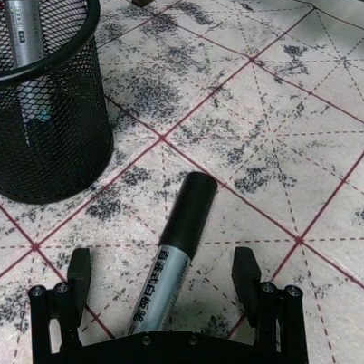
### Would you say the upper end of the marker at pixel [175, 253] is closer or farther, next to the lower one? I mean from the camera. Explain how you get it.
Ends: upper [203, 174]; lower [142, 341]
Axis, lower to upper (right, down, forward): x=0.32, y=-0.81, z=0.49
Result: Farther.

